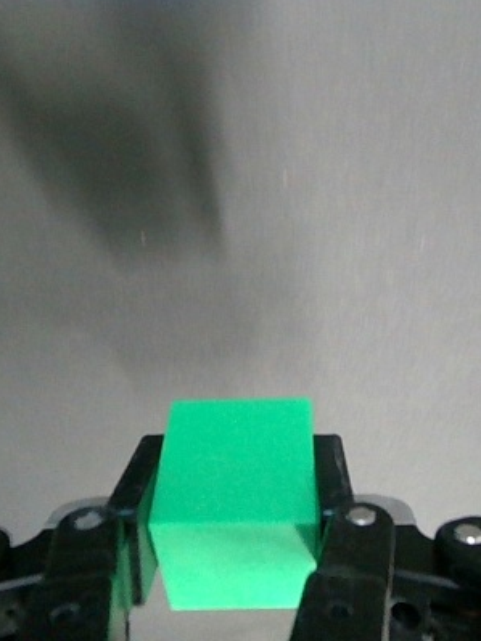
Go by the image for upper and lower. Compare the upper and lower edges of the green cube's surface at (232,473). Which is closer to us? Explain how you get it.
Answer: Normal (right, down, forward): [-0.05, -0.75, -0.66]
Result: The lower edge.
